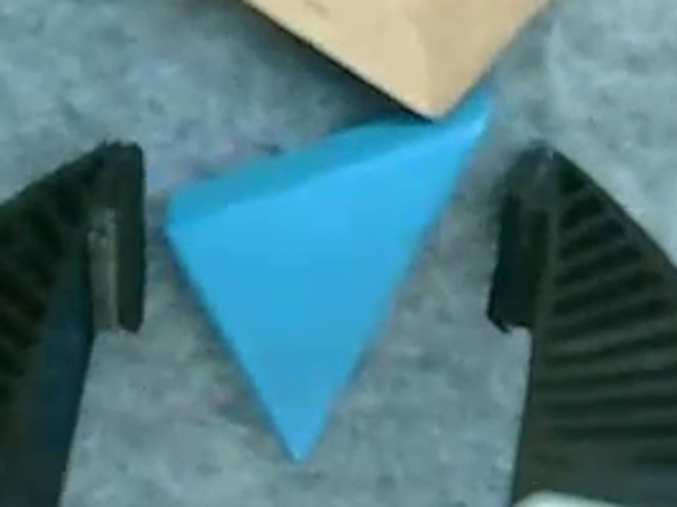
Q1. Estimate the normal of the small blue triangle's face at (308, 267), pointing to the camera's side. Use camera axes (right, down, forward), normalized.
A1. (0.09, 0.56, -0.82)

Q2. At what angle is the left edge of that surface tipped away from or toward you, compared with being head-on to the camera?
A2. 5 deg toward me.

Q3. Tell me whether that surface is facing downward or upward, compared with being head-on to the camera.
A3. Downward.

